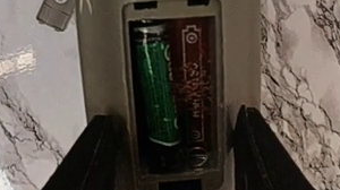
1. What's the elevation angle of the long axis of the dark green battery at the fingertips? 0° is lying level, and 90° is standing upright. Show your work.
Ends: upper (148,21); lower (164,147)
Axis, lower to upper (right, down, forward): (-0.11, -0.93, -0.35)
Up: (0.27, 0.21, -0.94)
Result: 6 degrees
